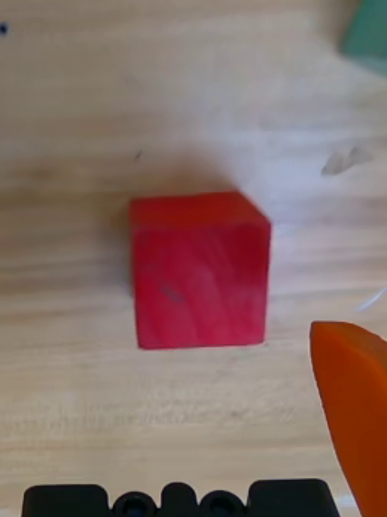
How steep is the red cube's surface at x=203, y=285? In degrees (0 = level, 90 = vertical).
2°

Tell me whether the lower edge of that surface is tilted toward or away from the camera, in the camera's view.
away

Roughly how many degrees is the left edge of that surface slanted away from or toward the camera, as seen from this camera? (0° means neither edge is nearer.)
toward by 7°

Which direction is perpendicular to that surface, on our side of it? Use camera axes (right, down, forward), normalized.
x=0.11, y=0.29, z=-0.95

